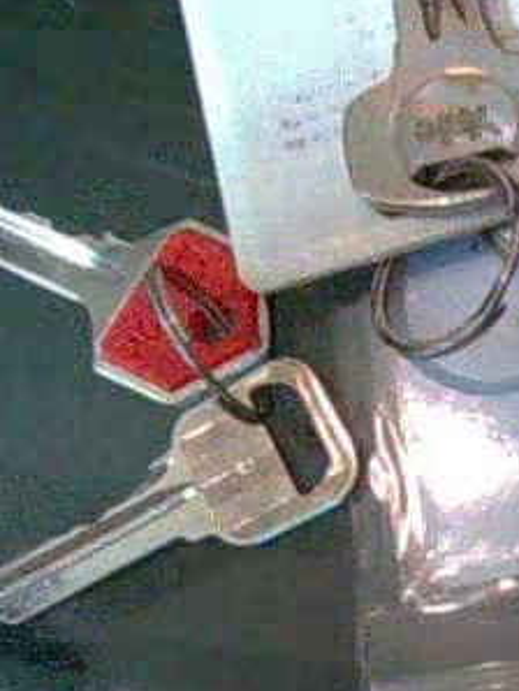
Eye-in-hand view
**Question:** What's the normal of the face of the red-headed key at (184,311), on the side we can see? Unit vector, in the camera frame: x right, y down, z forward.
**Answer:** x=-0.43, y=-0.29, z=-0.85

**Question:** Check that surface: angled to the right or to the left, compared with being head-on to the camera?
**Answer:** left

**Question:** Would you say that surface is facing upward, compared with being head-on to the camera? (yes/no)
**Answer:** yes

